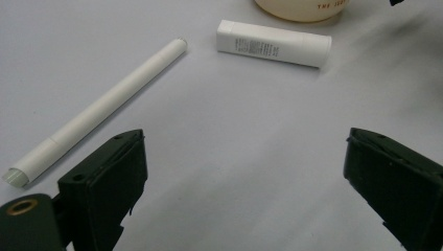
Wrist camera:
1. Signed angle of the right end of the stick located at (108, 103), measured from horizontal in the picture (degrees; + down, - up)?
-39
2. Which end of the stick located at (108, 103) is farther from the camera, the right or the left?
The right end
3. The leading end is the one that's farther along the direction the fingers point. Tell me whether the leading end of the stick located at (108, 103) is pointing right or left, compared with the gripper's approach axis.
Right
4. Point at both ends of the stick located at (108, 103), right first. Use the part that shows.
(185, 40) and (9, 184)
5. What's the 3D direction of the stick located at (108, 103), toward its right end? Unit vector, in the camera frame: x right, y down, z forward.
[0.55, -0.69, 0.47]
